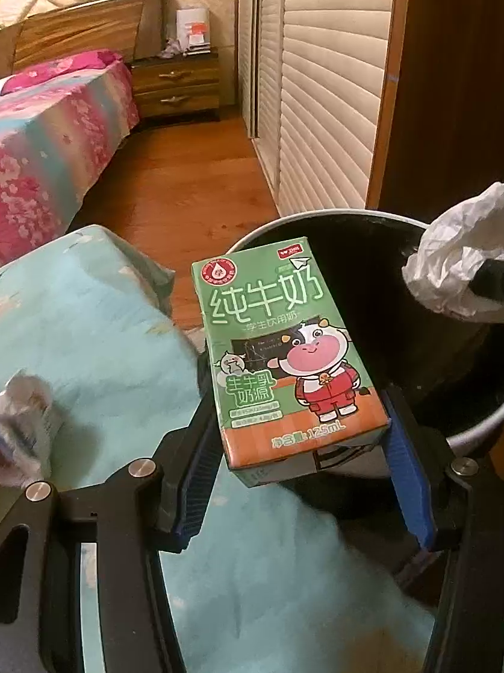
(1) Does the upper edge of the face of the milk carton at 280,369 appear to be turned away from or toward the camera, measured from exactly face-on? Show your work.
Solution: Normal (right, down, forward): [-0.19, -0.55, -0.81]
Result: away from the camera
